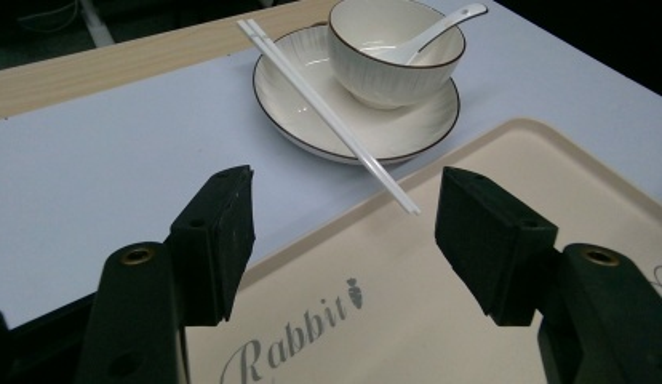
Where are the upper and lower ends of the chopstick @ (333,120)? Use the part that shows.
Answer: (241,18) and (416,214)
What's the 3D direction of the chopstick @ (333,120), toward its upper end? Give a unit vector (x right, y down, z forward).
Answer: (-0.56, -0.72, 0.40)
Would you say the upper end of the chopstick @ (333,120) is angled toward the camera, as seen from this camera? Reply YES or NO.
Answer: NO
